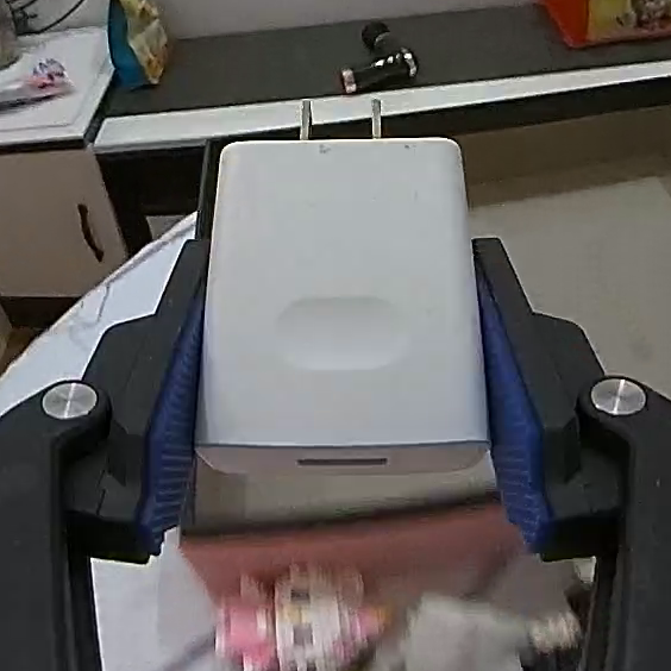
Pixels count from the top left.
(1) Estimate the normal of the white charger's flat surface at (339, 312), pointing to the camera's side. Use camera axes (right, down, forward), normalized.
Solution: [-0.01, -0.25, -0.97]
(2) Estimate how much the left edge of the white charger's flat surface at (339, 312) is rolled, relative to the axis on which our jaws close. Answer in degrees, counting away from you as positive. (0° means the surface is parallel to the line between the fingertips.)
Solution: 1
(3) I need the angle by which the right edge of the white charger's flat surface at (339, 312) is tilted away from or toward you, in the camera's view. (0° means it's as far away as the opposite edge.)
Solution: 0 deg
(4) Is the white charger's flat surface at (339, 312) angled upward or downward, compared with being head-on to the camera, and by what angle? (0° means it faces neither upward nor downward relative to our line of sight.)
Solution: 16 deg up
